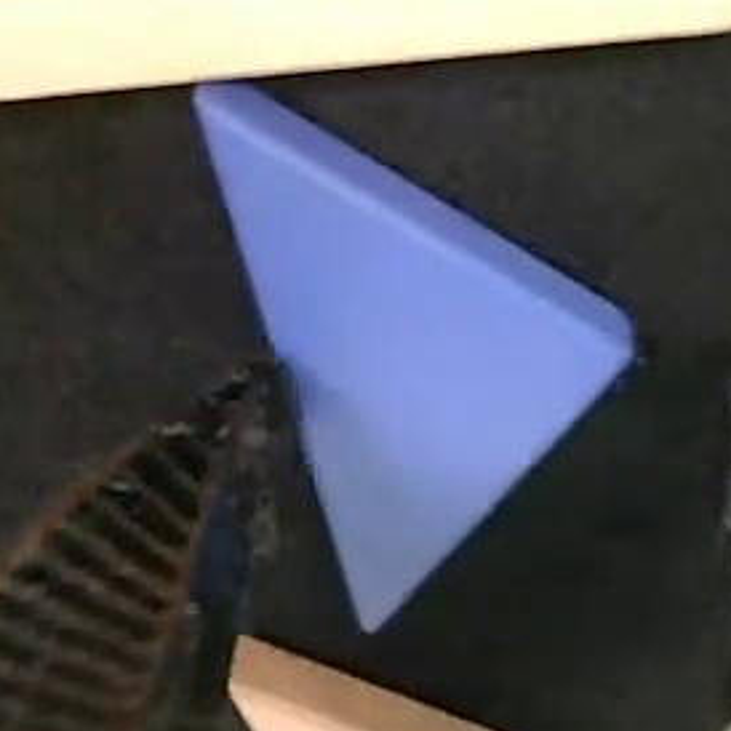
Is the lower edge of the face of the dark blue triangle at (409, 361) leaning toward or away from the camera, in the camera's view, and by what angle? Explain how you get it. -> Normal (right, down, forward): x=-0.18, y=0.57, z=-0.80
Result: away by 35°
